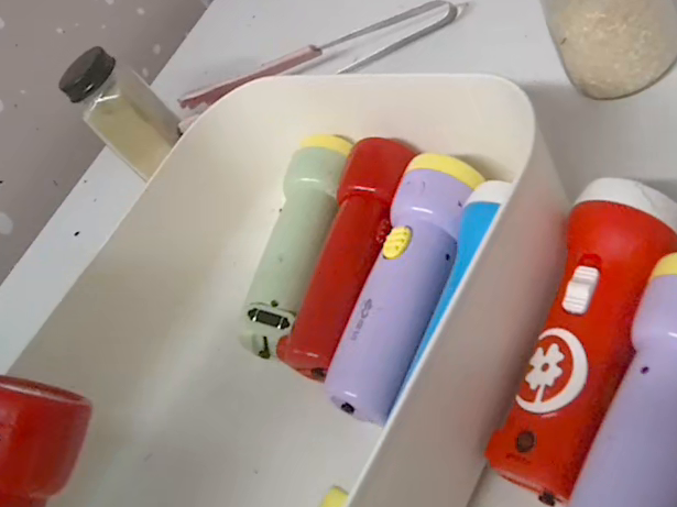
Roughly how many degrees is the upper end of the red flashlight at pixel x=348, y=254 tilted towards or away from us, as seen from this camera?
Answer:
Away by 23 degrees
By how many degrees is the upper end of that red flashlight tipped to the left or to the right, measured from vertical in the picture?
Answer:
Right by 20 degrees
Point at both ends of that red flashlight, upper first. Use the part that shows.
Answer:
x=391, y=138 and x=303, y=374
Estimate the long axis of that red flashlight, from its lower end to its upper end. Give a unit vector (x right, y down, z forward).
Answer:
(0.34, -0.86, 0.38)
